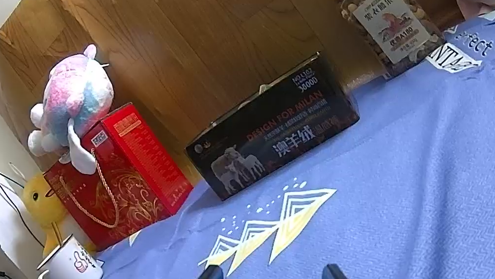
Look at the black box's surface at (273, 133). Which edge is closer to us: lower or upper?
the upper edge
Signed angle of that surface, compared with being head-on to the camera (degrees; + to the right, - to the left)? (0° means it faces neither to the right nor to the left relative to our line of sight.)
-12
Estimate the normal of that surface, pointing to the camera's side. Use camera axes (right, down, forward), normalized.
x=-0.26, y=0.25, z=-0.93
